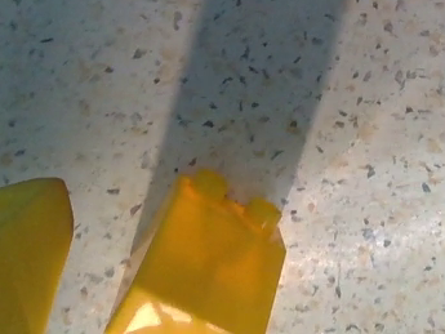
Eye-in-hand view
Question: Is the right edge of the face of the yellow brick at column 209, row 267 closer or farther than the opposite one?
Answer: Farther.

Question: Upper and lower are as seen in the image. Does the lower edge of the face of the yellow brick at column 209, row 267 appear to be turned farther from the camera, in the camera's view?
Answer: No.

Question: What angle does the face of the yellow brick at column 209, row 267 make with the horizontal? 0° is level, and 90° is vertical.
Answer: 47°.

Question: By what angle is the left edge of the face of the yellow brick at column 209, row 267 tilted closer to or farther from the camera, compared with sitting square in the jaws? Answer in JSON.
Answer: {"direction": "closer", "degrees": 22}

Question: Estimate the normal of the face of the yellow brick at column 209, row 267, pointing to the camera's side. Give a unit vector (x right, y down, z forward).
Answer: (0.31, -0.44, -0.84)

